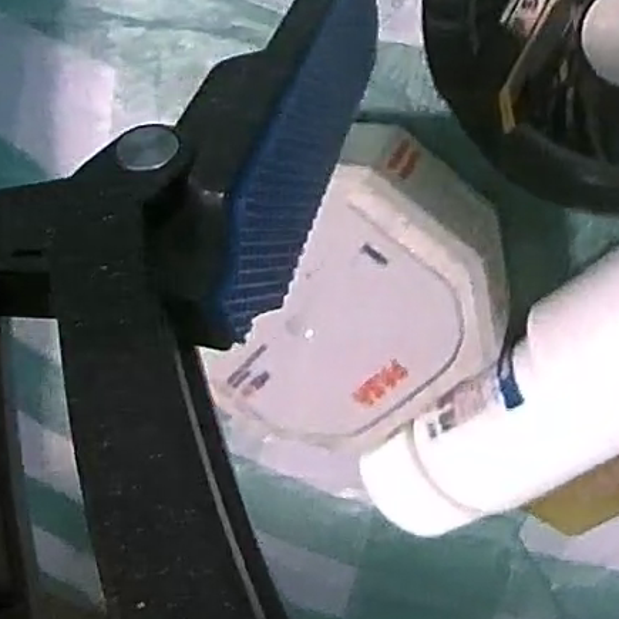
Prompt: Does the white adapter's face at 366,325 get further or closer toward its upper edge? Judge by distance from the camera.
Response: closer

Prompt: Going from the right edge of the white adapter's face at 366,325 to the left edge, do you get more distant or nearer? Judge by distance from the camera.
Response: more distant

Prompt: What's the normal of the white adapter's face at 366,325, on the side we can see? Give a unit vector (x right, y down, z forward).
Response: x=-0.33, y=0.55, z=-0.77

